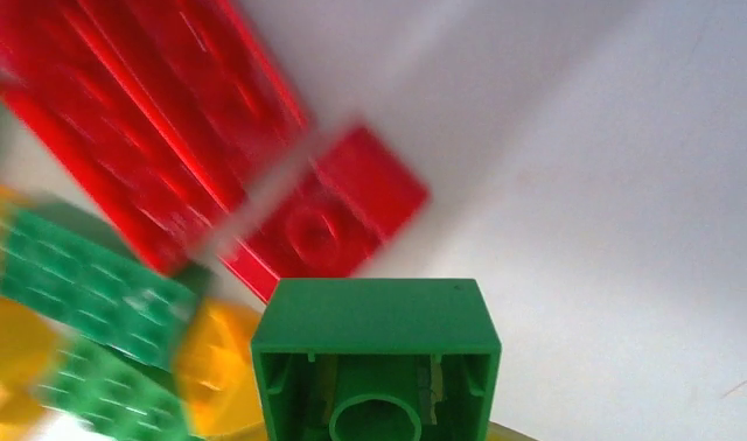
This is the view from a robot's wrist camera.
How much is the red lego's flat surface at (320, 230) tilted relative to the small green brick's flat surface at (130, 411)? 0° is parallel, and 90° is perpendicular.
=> 1°
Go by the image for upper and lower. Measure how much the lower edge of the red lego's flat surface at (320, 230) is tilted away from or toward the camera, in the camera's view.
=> 8° away from the camera
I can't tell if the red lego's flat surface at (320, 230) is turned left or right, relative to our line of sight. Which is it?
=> left
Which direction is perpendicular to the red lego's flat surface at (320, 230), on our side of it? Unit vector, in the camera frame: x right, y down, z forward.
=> [-0.07, 0.11, -0.99]
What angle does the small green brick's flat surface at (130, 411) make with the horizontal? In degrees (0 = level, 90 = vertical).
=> 3°
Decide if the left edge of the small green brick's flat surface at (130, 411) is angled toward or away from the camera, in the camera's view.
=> away from the camera
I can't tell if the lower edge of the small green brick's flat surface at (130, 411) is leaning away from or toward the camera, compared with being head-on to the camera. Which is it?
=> away from the camera
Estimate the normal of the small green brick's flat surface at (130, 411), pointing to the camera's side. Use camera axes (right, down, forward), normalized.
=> [-0.07, 0.13, -0.99]
